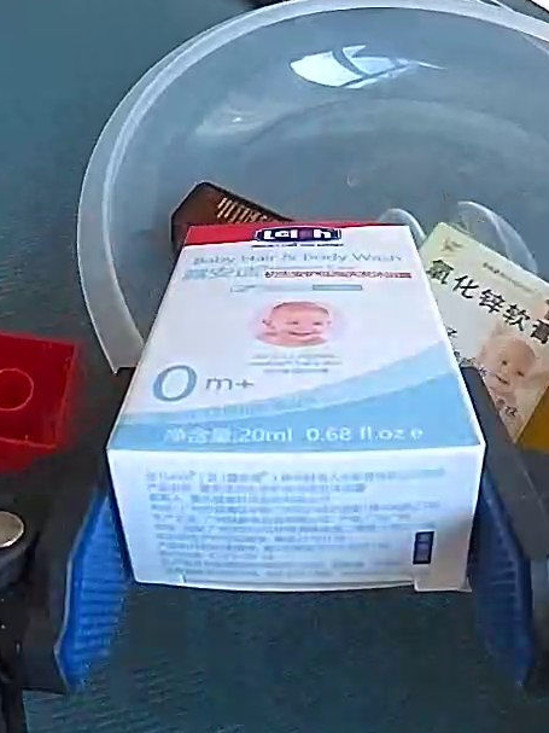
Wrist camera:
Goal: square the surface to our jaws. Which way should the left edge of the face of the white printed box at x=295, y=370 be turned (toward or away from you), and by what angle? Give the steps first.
Normal (right, down, forward): [-0.05, -0.82, -0.57]
Line between the fingertips: [1.00, 0.01, -0.01]
Result: turn it toward me by 3 degrees

